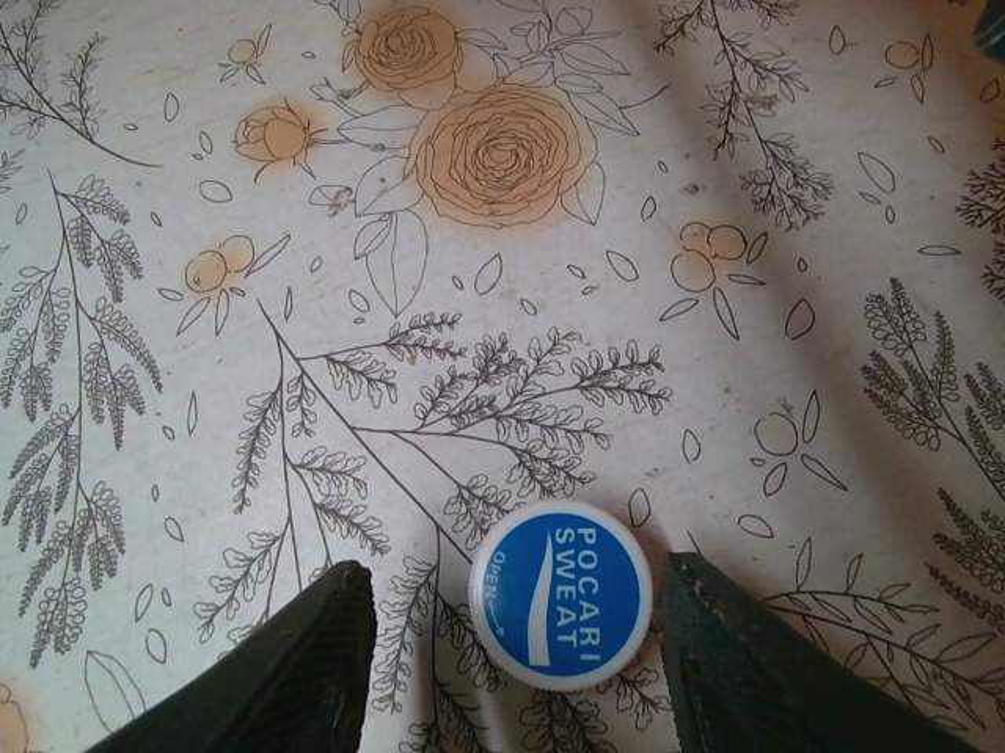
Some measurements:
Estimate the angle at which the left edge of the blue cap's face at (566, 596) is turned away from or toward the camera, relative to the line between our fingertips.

Away from the camera by 5°.

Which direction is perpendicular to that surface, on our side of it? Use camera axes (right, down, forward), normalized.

(-0.11, -0.24, -0.96)

